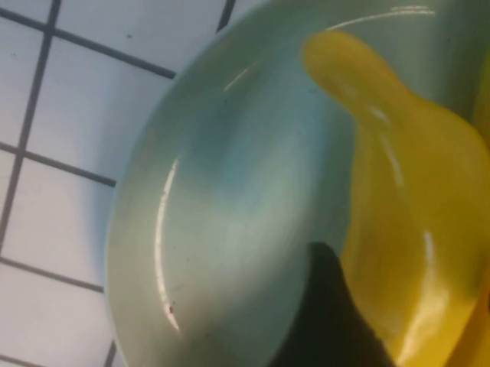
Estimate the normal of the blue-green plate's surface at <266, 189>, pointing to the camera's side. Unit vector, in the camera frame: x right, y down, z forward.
[0.05, 0.29, -0.96]
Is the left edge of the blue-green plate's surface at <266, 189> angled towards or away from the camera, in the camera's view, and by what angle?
5° towards
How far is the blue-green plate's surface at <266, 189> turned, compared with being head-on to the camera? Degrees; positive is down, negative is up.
18
